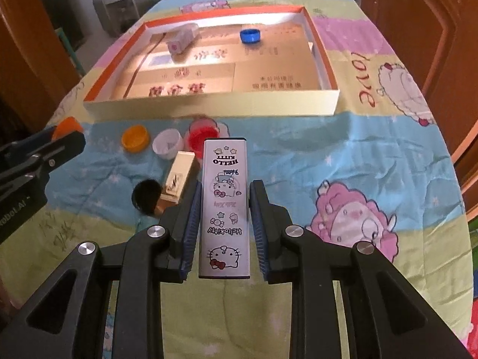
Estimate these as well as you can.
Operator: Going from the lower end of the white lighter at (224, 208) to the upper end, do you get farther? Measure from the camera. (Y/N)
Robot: Y
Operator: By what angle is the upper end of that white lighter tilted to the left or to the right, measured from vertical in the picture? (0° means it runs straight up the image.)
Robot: 0 deg
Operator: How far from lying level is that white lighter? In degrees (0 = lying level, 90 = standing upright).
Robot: 8 deg
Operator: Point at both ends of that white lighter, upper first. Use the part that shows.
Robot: (224, 138) and (225, 278)
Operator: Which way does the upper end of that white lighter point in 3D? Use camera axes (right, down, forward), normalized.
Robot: x=-0.03, y=-0.94, z=0.35
